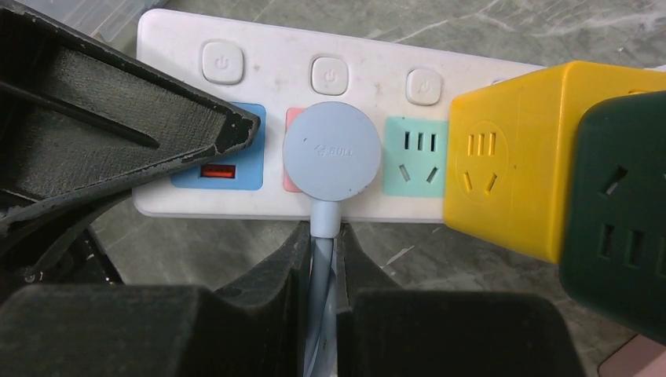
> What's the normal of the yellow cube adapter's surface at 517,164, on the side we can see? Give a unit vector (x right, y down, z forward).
(-0.97, -0.05, -0.23)
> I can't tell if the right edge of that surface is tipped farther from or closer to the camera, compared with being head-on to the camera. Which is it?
closer
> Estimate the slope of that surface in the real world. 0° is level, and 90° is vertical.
66 degrees
